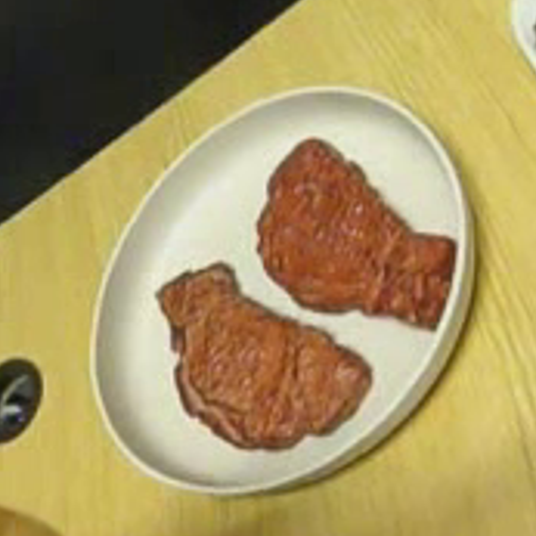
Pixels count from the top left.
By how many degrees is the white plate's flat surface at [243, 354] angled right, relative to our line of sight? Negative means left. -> -40
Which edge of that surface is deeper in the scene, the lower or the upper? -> Upper.
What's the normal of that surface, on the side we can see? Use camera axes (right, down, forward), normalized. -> [-0.60, -0.39, -0.70]
